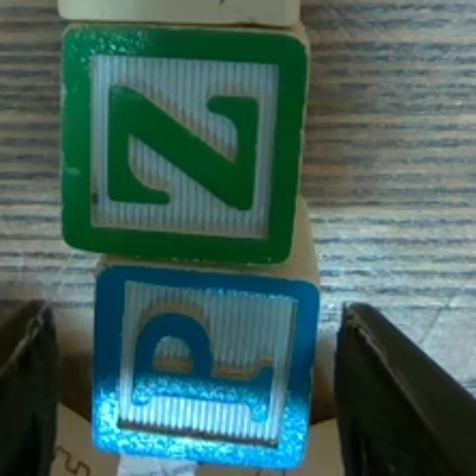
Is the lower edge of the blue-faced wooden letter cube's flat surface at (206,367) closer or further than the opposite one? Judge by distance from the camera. further
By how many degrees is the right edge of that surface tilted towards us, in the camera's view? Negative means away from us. 4
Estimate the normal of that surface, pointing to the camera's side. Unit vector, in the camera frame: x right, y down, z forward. [-0.02, 0.42, -0.91]
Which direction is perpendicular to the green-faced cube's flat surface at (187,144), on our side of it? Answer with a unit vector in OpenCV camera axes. [-0.01, 0.44, -0.90]
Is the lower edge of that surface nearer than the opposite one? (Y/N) N
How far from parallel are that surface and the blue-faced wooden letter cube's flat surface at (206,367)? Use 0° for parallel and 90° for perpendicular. 1 degree
